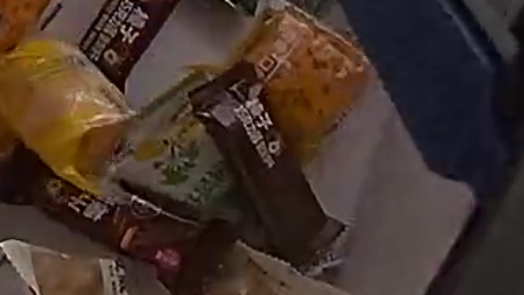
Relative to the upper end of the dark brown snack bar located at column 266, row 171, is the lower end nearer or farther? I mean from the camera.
Farther.
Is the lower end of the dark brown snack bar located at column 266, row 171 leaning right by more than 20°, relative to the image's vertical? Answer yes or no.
Yes.
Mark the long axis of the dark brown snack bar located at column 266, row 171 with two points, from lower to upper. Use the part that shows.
column 317, row 264 and column 215, row 76
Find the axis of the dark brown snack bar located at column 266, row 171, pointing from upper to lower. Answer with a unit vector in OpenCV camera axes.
(0.45, 0.81, 0.38)
